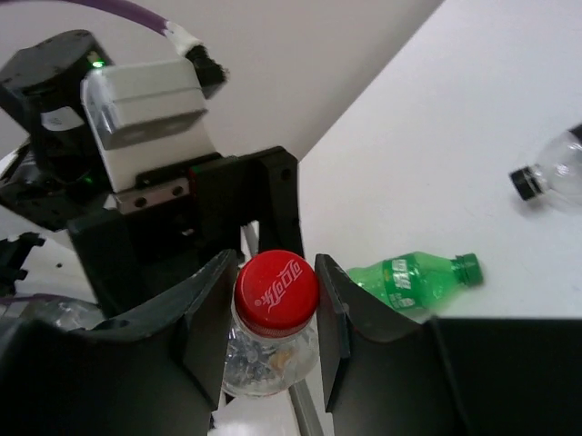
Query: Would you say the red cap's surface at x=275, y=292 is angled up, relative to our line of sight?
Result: Yes.
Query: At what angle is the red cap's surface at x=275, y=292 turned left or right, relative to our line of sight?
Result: 3° right.
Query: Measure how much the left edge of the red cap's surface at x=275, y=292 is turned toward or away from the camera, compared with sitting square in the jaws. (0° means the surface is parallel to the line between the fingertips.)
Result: 5° toward.
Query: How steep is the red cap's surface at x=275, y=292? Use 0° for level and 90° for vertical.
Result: 50°.
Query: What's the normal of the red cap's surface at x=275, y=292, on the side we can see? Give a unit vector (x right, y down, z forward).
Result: [0.09, -0.54, -0.84]
